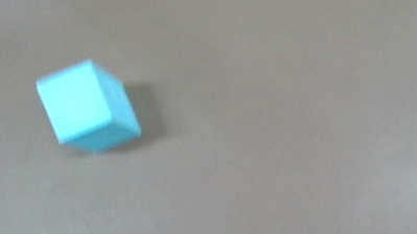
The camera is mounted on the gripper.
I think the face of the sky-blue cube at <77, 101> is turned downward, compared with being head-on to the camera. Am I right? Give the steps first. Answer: Normal (right, down, forward): (-0.29, -0.26, -0.92)
Result: No
